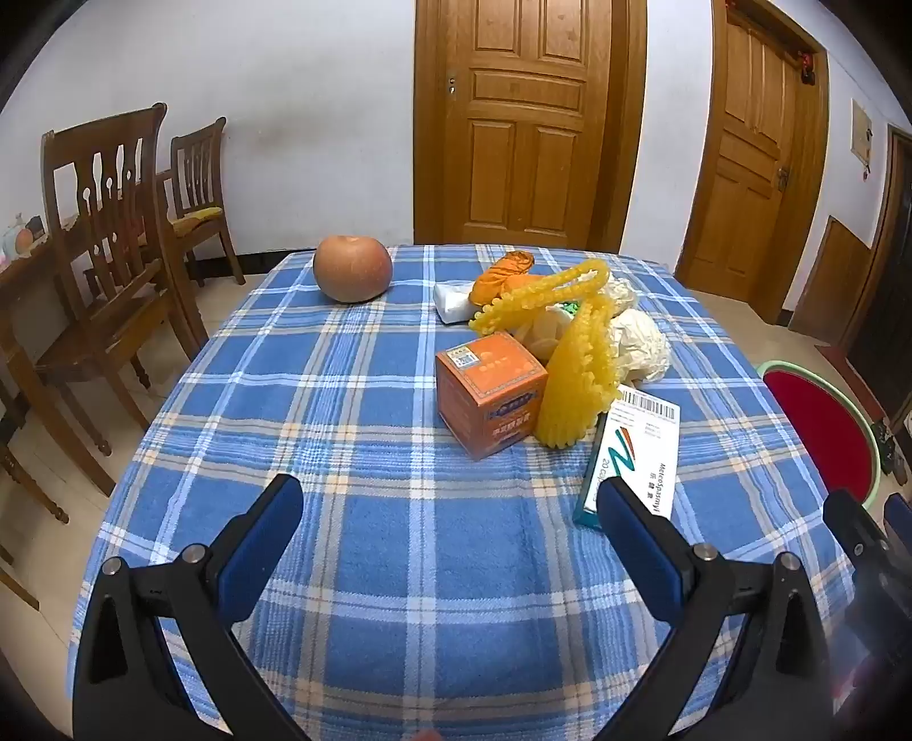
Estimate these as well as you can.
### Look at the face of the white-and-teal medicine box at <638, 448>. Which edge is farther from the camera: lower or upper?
Upper.

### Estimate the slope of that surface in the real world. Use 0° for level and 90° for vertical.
8°.

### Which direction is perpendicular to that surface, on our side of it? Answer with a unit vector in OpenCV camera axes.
x=0.00, y=-0.67, z=-0.74

